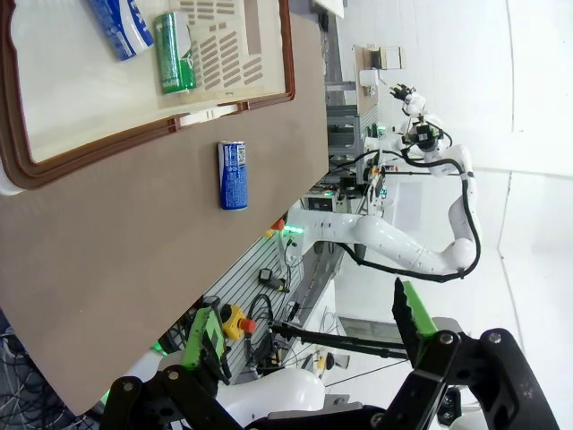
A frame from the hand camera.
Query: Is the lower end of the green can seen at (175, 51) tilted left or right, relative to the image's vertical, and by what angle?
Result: Right by 8°.
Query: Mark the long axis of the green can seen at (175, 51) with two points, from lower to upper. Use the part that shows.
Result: (181, 91) and (169, 12)
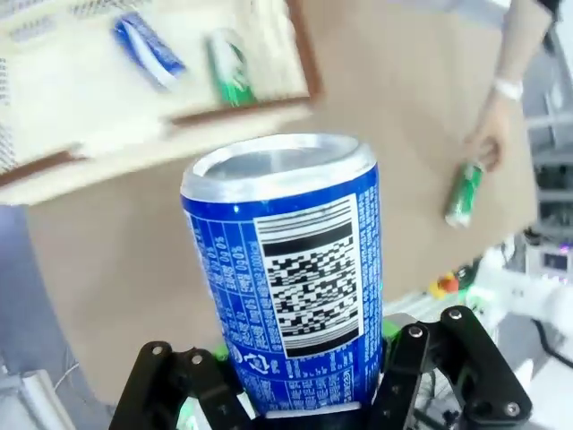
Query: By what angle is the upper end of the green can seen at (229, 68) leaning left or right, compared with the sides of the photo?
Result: Left by 14°.
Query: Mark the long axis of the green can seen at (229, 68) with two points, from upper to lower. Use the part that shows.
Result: (219, 29) and (239, 106)
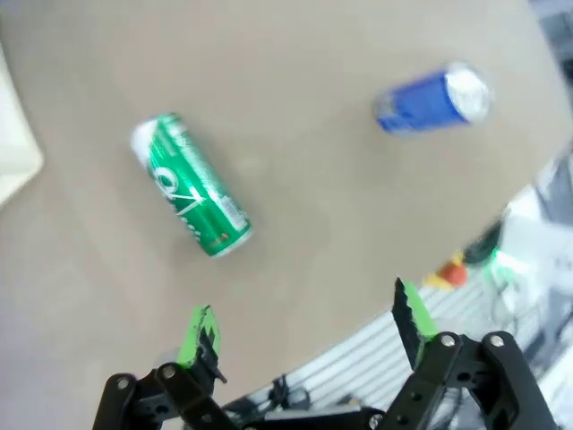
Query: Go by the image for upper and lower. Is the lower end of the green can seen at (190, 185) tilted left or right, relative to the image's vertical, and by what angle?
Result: Right by 35°.
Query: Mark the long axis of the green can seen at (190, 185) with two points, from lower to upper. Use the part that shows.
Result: (236, 248) and (146, 120)
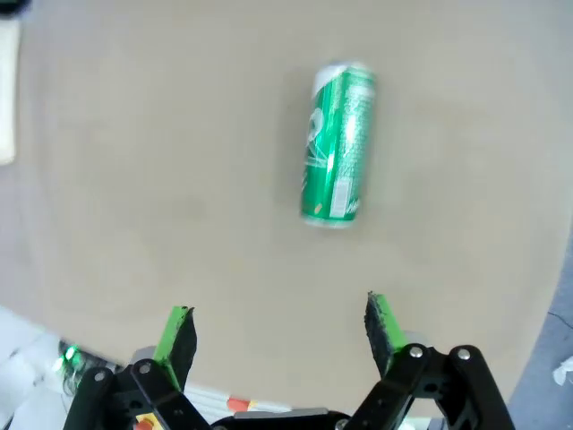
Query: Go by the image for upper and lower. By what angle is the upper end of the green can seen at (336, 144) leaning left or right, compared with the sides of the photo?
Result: Right by 7°.
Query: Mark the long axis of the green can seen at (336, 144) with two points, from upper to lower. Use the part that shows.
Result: (345, 61) and (326, 226)
